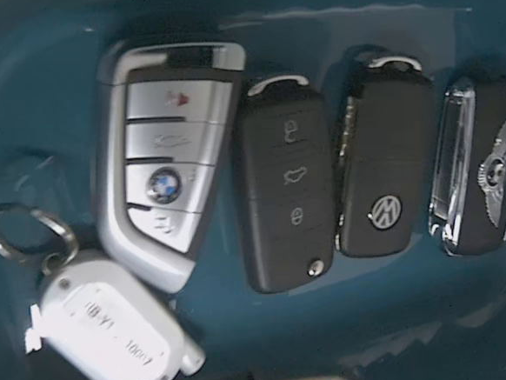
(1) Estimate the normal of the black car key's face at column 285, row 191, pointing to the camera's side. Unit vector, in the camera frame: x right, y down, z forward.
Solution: (0.35, 0.34, -0.87)
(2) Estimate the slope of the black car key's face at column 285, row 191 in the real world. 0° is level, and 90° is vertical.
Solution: 2 degrees.
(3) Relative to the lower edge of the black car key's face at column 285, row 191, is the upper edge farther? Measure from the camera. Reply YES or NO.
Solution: NO
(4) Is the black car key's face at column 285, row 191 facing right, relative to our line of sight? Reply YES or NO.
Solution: YES
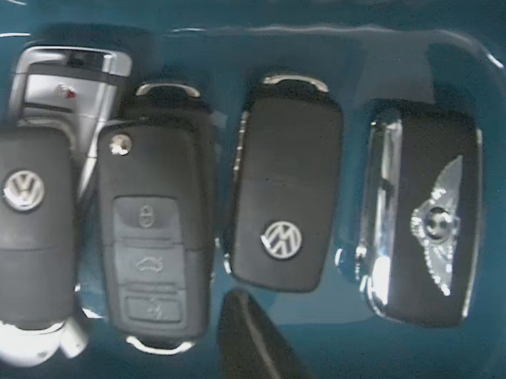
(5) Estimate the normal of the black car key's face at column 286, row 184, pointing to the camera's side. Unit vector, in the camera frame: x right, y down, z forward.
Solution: (0.17, 0.28, -0.94)
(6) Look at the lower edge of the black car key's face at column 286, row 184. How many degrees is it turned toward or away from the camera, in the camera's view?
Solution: 16 degrees away.
